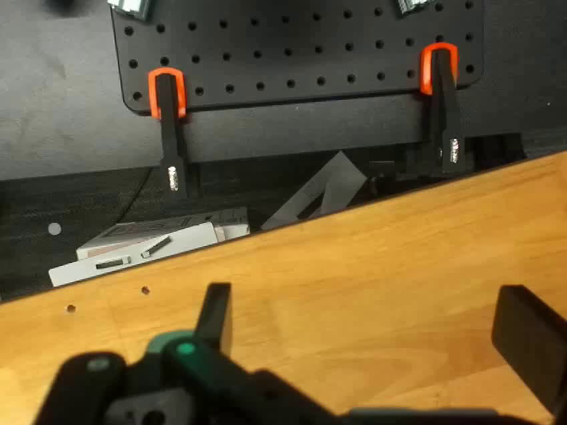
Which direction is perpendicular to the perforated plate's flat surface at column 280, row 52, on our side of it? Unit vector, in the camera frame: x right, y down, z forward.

x=0.11, y=0.10, z=-0.99

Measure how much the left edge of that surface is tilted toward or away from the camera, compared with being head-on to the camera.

Toward the camera by 6°.

